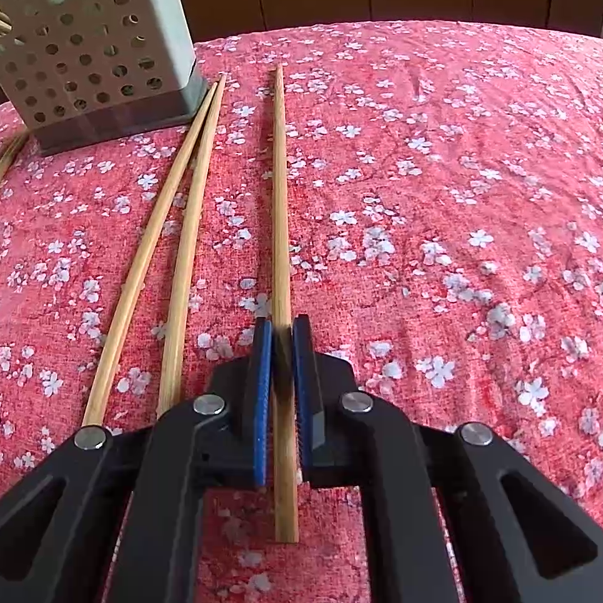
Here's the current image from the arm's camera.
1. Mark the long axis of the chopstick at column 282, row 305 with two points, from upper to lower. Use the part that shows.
column 278, row 64 and column 286, row 542
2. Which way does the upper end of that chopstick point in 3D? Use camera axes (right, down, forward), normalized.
(-0.04, -0.87, 0.50)
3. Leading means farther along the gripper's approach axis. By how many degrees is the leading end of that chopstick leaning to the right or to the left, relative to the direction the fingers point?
1 degree to the left
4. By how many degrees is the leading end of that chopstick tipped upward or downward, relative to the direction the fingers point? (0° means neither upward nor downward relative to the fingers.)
35 degrees upward
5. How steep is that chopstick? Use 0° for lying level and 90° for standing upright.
0 degrees
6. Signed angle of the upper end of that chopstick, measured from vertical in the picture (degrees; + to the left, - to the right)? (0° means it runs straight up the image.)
1
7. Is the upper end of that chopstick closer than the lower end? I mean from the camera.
No
